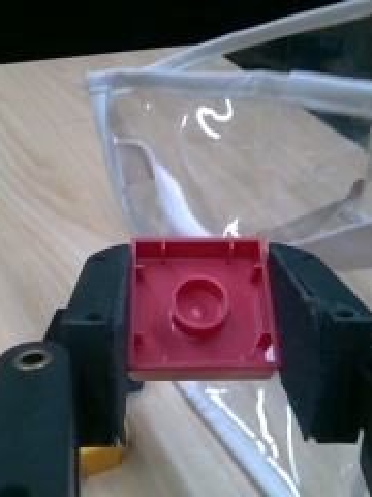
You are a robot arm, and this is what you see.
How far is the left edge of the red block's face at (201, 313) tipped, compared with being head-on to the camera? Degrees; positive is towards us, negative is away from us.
7
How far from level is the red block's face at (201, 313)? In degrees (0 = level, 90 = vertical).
17°.
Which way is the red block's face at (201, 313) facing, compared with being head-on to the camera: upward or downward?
Upward.
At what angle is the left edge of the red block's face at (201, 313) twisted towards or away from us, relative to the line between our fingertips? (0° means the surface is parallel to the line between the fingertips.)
1° towards us.
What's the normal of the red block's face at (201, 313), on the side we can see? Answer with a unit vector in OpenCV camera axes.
x=0.07, y=-0.51, z=-0.86
